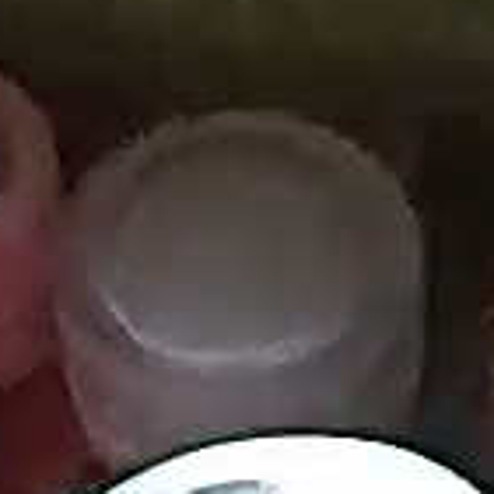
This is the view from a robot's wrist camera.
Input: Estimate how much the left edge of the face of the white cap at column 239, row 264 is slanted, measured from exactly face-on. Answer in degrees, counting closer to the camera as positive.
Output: -10
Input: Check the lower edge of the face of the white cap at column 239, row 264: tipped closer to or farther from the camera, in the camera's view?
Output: closer to the camera
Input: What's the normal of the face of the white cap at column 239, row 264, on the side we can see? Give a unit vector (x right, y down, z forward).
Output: [-0.14, -0.60, -0.78]
